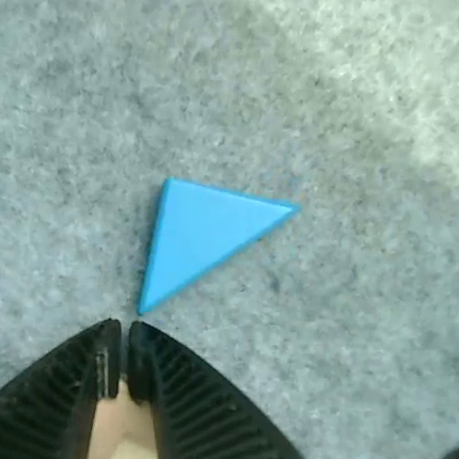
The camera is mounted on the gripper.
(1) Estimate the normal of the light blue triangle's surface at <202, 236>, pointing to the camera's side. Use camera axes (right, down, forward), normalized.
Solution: (0.19, -0.04, -0.98)
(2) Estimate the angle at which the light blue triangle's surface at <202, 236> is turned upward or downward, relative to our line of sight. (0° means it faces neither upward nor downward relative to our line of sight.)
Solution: 1 deg up
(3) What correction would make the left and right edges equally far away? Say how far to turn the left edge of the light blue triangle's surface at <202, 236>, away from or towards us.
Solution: turn it 8 deg away from us
